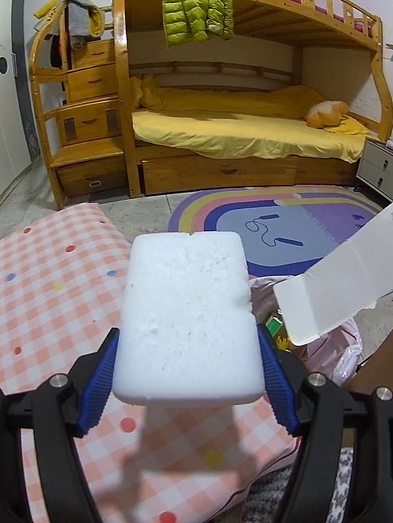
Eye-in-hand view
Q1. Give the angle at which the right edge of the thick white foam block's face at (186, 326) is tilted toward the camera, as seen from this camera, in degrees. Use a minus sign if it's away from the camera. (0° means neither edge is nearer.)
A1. 1

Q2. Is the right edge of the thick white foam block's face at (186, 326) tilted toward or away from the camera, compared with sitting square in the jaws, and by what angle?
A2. 2 degrees toward

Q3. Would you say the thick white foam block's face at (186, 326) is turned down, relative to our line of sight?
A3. nope

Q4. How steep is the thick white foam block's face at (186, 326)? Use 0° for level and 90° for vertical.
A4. 8 degrees

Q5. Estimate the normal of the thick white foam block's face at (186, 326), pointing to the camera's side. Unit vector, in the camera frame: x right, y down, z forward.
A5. [0.01, -0.66, -0.76]

